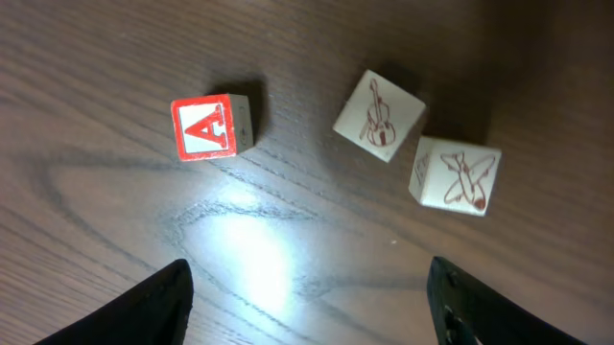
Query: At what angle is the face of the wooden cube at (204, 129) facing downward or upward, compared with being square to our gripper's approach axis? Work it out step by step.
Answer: Normal (right, down, forward): [-0.09, 0.21, -0.97]
Fingers: [0.00, -0.42, 0.91]
Result: 13° upward.
